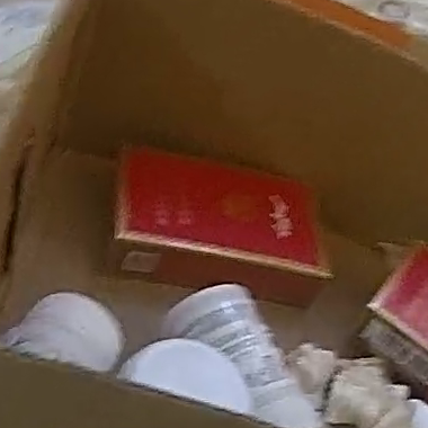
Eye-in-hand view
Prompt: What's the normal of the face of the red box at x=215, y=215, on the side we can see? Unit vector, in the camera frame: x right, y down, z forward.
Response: (0.33, -0.65, -0.69)

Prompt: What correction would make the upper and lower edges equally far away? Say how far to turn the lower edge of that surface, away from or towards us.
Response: Turn it away from us by 43 deg

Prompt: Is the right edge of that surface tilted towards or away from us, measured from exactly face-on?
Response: Away

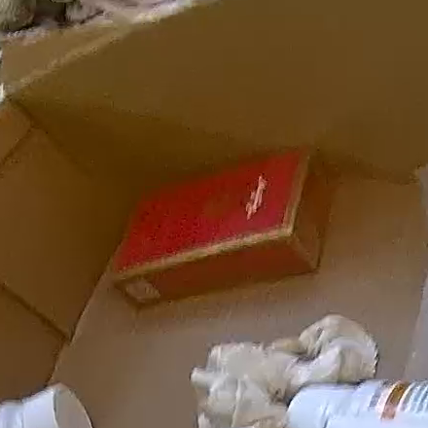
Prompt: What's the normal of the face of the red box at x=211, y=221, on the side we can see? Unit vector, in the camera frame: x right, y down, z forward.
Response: (-0.51, -0.67, -0.54)

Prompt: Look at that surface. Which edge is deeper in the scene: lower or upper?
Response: Upper

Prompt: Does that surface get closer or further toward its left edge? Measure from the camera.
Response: Further

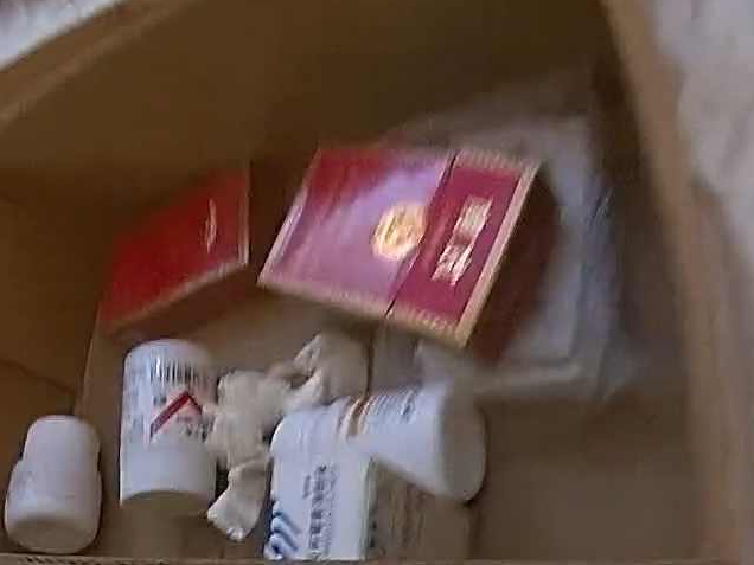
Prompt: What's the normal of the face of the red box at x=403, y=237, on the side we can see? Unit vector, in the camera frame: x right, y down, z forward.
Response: (-0.61, -0.40, -0.68)

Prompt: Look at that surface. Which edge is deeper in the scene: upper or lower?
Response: Upper

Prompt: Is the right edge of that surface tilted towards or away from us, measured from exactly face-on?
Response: Towards

